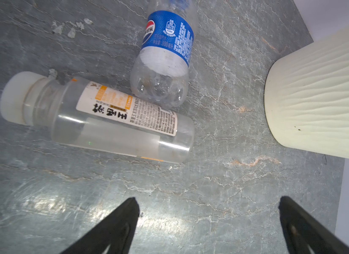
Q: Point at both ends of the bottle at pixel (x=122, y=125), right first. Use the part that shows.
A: (x=191, y=146) and (x=3, y=89)
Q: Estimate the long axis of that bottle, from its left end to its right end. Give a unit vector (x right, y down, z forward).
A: x=0.90, y=0.31, z=0.31
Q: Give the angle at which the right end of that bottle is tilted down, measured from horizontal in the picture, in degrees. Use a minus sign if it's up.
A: 17
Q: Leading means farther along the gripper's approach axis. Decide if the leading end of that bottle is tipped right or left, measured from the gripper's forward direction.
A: Right.
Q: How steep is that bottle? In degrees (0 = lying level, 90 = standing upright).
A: 2 degrees.
